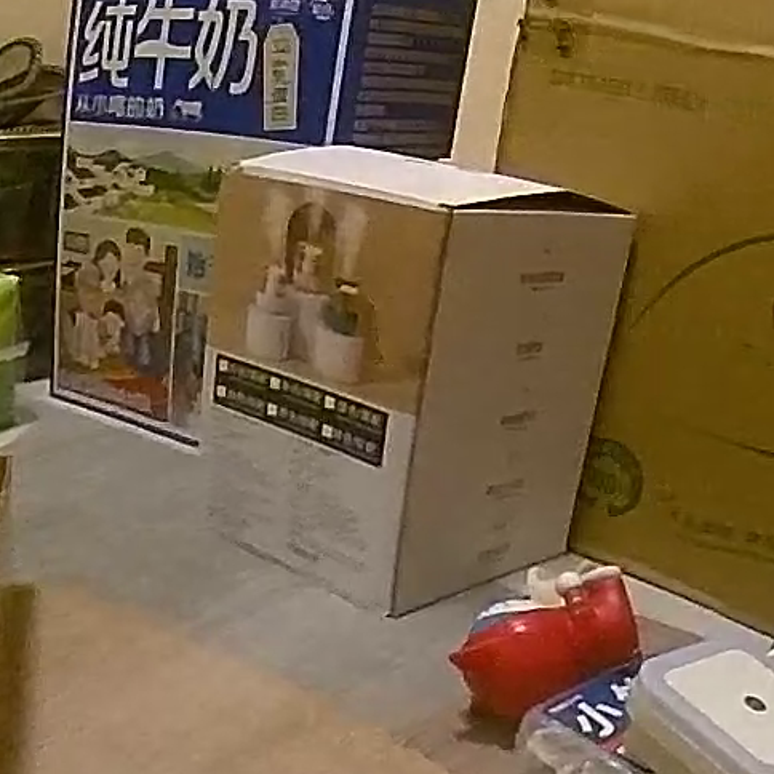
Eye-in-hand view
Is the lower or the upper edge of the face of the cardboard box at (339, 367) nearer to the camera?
Upper.
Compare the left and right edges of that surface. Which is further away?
Left.
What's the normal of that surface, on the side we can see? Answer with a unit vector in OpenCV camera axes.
[-0.67, 0.13, -0.73]
